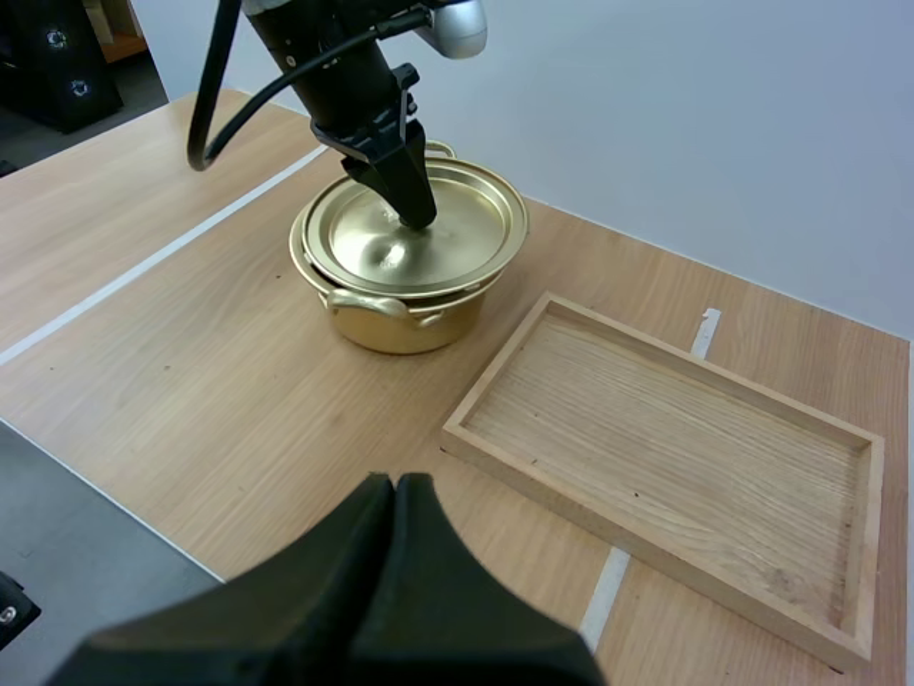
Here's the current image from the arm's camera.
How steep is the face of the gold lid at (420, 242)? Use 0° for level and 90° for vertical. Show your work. Normal (right, down, forward): (0.02, -0.66, -0.75)
Up: (0.04, -0.66, -0.75)
Result: 1 degree
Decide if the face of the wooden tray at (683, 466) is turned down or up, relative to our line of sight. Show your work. Normal (right, down, forward): (0.05, -0.67, -0.74)
Result: up
